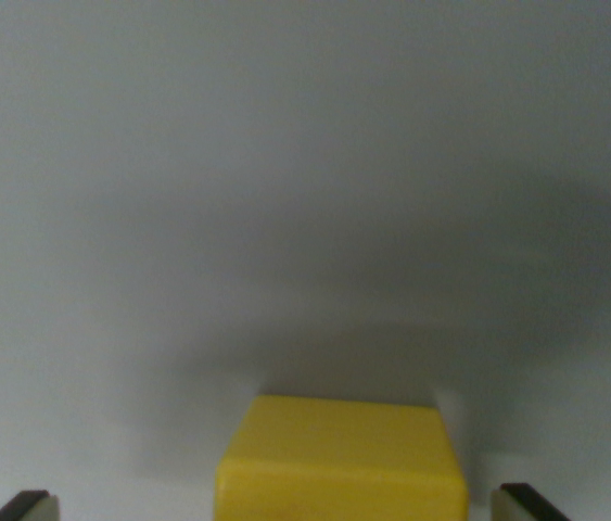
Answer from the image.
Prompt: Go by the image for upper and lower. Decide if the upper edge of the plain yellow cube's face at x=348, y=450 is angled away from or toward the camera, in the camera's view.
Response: away from the camera

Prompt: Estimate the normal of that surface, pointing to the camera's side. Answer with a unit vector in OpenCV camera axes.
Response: (0.05, -0.99, -0.09)

